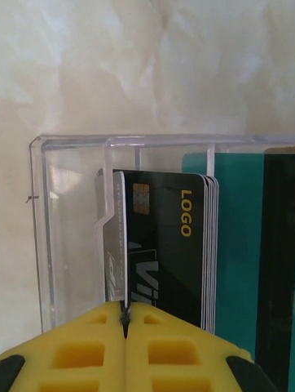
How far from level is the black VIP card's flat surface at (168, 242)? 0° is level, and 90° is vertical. 65°
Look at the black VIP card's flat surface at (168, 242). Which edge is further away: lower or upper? Lower
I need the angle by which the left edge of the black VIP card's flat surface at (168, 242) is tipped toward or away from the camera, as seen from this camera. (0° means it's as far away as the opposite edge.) Away by 37°
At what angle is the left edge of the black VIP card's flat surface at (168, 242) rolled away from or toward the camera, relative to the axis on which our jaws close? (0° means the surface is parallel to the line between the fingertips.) Away by 44°
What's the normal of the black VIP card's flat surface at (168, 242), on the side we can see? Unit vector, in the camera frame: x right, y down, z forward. (-0.64, 0.08, -0.77)
